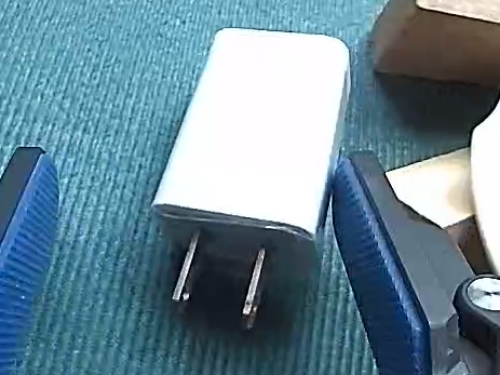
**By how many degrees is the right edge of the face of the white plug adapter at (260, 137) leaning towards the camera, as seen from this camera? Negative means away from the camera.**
-4

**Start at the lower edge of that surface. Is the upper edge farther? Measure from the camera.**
Yep.

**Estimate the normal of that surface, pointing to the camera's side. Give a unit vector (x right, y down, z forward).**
x=0.05, y=-0.50, z=-0.86

